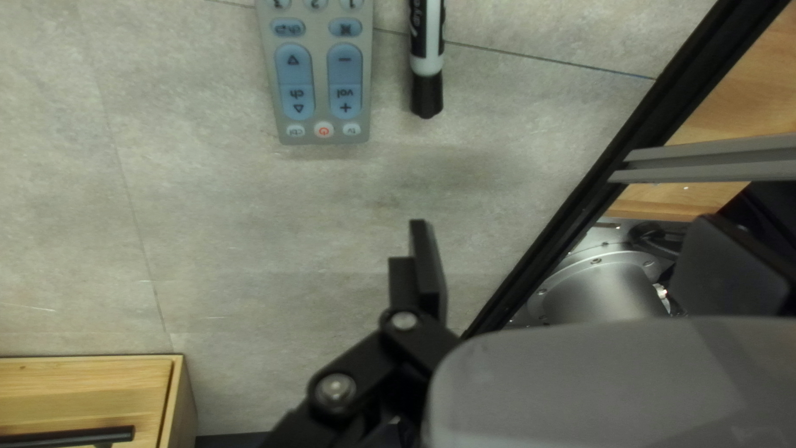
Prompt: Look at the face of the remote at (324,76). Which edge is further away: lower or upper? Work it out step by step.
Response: Normal (right, down, forward): (0.11, 0.80, -0.59)
Result: the lower edge

